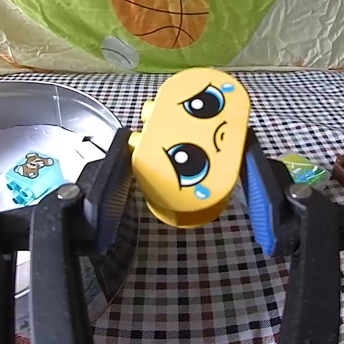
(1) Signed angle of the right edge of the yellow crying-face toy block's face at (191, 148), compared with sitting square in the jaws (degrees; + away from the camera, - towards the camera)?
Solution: -1
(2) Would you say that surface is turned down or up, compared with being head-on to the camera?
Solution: Up
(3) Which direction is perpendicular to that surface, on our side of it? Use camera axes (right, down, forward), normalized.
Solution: x=-0.04, y=-0.32, z=-0.95
